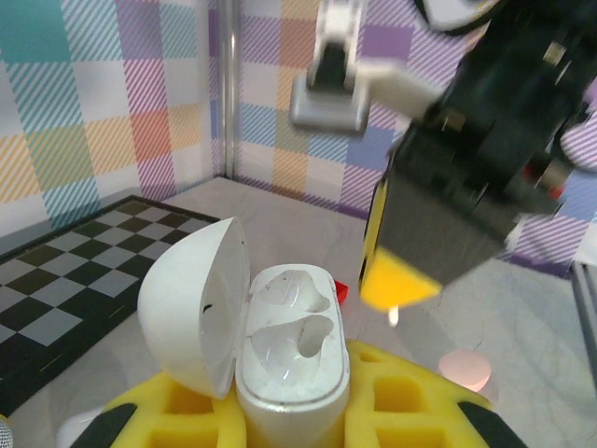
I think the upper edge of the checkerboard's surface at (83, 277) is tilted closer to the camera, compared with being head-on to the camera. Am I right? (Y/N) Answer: N
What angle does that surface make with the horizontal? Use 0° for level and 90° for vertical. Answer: 1 degree.
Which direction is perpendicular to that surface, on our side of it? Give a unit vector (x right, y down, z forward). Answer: (0.09, -0.88, -0.47)
